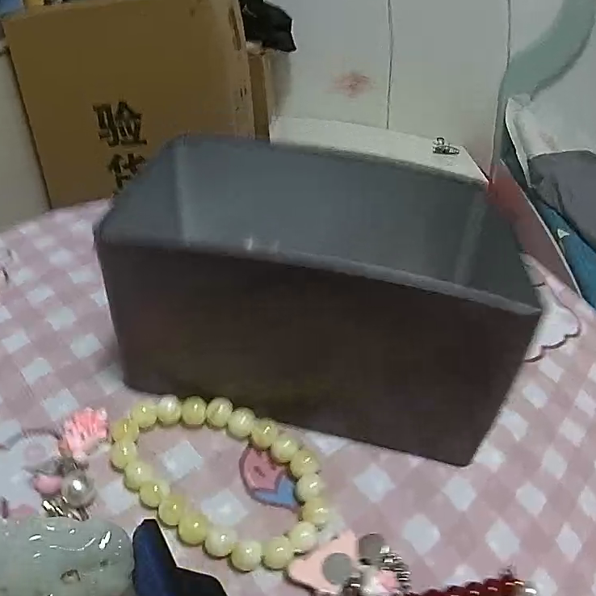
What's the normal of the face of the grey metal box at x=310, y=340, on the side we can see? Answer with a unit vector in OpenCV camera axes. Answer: [-0.12, 0.57, -0.81]
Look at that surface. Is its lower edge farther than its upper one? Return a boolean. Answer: true
